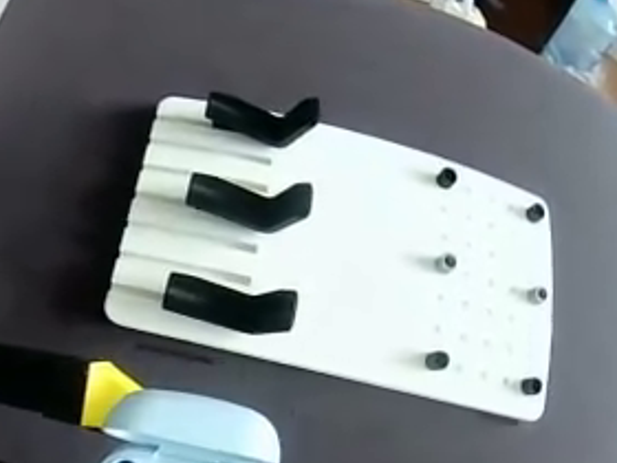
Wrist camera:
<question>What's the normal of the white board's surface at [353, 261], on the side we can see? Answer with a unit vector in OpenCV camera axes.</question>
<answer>[0.19, -0.36, -0.91]</answer>
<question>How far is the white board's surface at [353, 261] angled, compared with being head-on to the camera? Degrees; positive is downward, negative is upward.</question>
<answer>-18</answer>
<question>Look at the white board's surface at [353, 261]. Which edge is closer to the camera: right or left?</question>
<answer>the left edge</answer>
